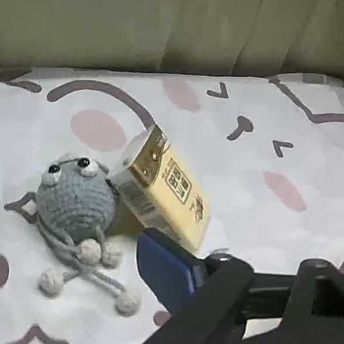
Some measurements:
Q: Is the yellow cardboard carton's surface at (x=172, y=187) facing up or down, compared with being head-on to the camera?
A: up
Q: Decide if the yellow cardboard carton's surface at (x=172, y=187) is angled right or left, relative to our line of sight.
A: right
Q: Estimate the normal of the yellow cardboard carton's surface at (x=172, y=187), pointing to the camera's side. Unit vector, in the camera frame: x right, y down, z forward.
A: [0.76, -0.35, -0.55]
